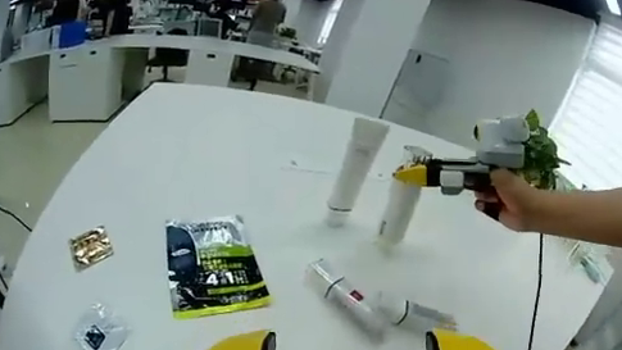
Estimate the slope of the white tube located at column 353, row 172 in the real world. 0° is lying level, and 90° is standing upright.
85 degrees.
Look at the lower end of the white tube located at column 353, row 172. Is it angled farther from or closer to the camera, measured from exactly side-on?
Farther from the camera.
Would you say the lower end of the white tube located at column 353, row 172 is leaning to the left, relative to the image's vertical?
Yes.
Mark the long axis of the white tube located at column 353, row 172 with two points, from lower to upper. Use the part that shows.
column 332, row 226 and column 374, row 119
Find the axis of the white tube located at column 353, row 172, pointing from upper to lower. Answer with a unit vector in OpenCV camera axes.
x=-0.28, y=0.87, z=0.39
